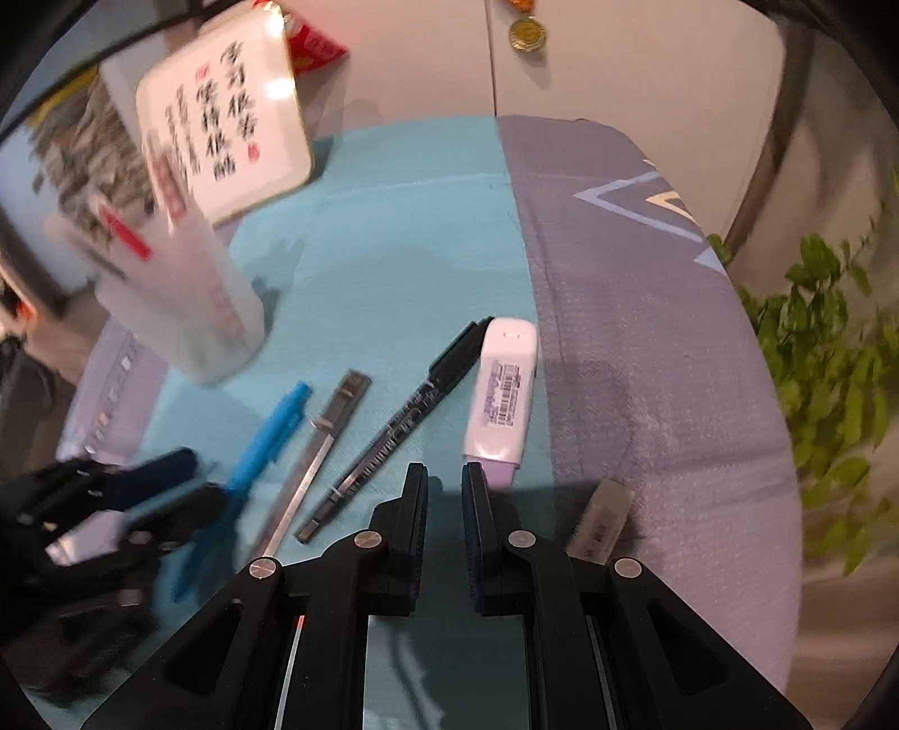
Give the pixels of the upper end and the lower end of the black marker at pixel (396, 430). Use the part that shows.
(493, 318) and (300, 542)
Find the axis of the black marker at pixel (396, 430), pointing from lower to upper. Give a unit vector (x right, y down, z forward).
(0.62, -0.71, 0.34)
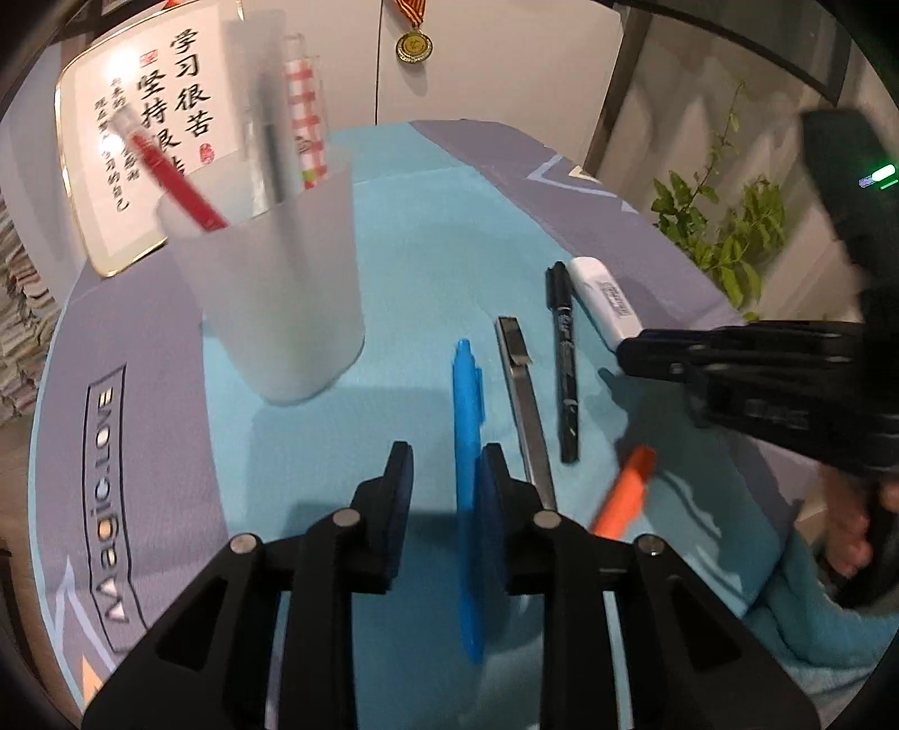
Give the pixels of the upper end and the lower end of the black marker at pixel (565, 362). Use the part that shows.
(555, 262) and (568, 464)
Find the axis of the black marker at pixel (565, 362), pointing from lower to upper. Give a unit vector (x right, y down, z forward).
(0.14, -0.82, 0.56)
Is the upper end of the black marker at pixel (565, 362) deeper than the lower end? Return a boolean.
true
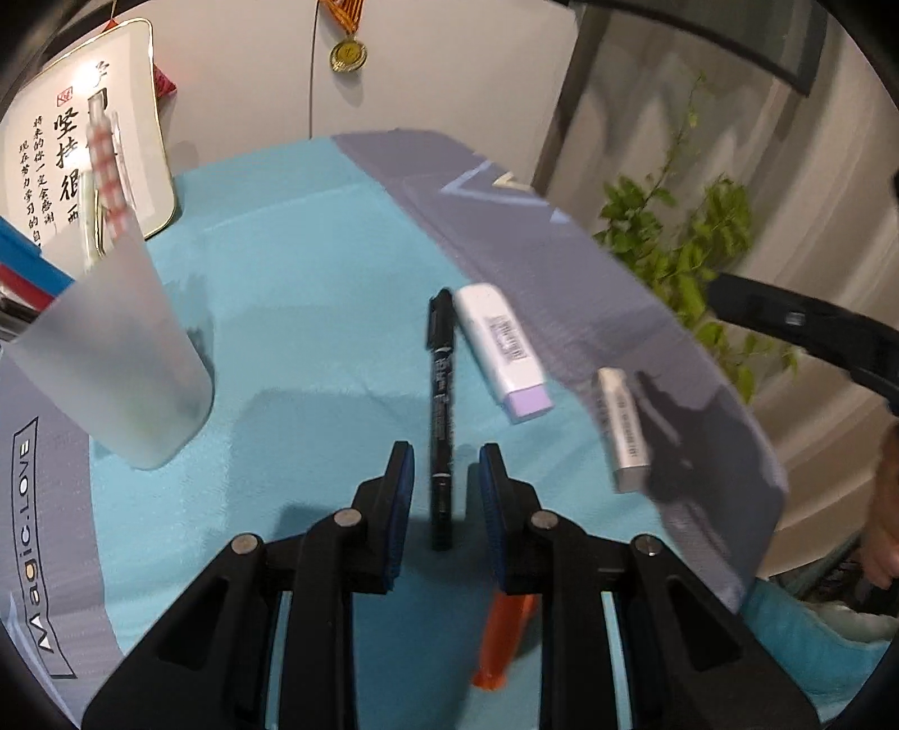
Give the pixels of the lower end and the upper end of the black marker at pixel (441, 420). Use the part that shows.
(442, 551) and (440, 288)
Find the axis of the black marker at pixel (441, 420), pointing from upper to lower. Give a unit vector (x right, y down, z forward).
(0.02, 0.81, -0.59)
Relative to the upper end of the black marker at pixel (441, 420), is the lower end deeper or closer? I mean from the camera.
closer
